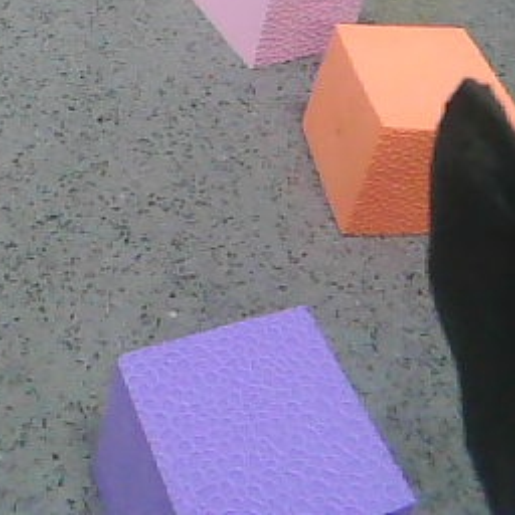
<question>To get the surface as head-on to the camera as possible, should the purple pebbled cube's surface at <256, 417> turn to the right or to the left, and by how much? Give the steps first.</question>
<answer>Normal (right, down, forward): (0.21, -0.62, -0.75)
Result: Turn it left by 14 degrees</answer>
